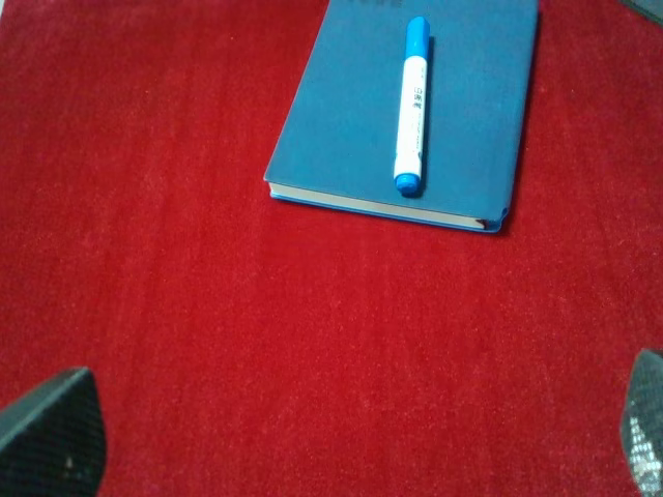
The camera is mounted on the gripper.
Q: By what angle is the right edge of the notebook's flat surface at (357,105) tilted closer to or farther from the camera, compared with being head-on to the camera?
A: 3 degrees closer to the camera
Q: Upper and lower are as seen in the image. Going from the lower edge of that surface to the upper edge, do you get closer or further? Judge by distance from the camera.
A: further
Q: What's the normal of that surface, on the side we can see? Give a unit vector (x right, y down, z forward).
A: (-0.07, -0.49, -0.87)
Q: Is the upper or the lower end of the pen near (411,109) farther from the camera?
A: the upper end
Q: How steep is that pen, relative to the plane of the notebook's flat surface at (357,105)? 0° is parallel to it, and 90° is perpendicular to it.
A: 0 degrees
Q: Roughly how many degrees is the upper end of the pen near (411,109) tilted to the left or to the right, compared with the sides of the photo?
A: 4 degrees to the right
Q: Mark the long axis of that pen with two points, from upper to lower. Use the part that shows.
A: (418,16) and (405,195)
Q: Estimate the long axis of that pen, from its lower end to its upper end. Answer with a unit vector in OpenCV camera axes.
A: (0.12, -0.86, 0.49)
